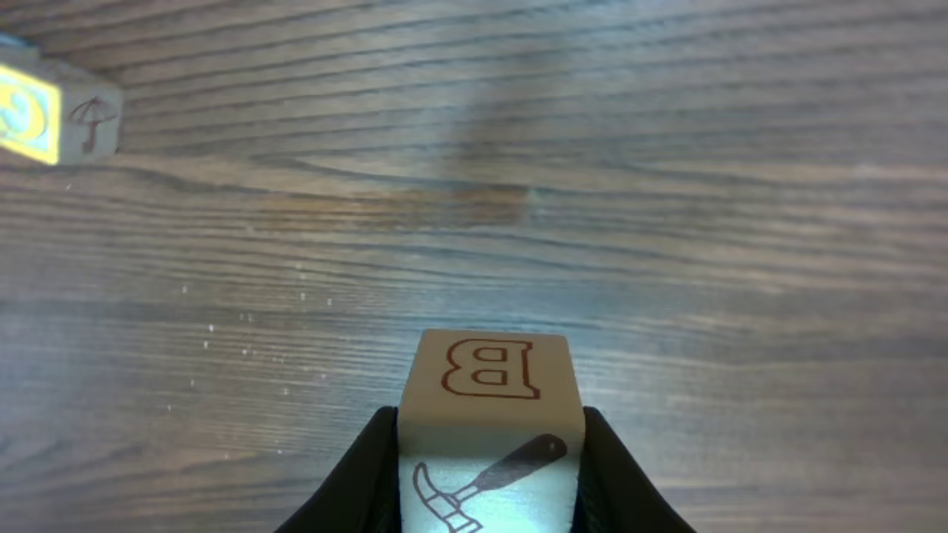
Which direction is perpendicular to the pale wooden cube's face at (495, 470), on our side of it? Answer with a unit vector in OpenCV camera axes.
x=-0.05, y=0.23, z=-0.97

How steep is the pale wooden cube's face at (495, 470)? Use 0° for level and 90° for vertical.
9 degrees

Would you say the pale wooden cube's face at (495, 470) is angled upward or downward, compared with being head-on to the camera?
down

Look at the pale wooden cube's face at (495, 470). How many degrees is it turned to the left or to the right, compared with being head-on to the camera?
1 degree left

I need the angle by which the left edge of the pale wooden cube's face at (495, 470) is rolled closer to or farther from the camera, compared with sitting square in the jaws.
3 degrees farther

